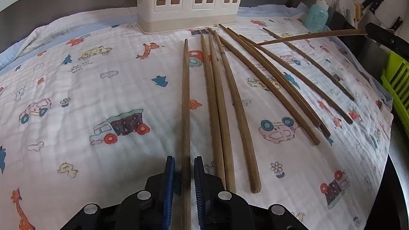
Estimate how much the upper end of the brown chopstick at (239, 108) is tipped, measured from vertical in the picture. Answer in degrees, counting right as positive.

-15

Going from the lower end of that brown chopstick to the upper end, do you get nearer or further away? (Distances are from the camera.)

Further away.

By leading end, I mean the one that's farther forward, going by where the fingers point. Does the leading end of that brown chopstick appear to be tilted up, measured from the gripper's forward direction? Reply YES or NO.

YES

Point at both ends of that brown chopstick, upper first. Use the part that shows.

(212, 27) and (256, 192)

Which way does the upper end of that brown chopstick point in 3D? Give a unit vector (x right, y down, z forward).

x=-0.10, y=-0.82, z=0.57

